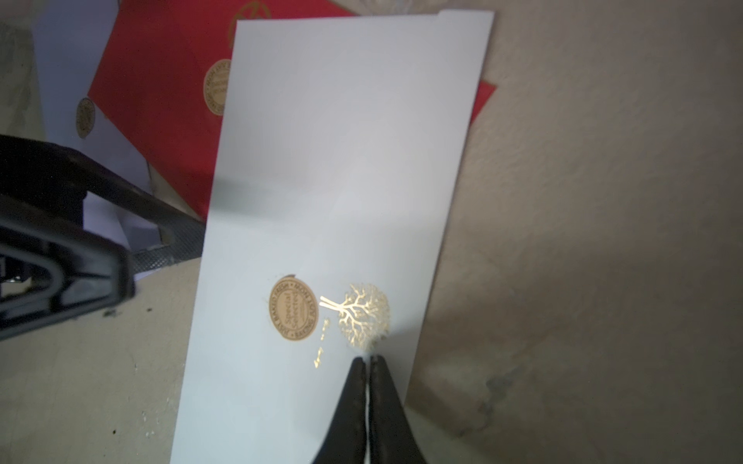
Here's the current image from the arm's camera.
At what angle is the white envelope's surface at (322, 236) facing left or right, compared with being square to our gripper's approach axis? 23° left.
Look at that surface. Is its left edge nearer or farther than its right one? Farther.
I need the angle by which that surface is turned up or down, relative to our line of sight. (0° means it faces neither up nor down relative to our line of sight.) 2° down.
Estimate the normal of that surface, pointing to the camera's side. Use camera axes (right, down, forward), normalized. x=-0.34, y=0.01, z=-0.94
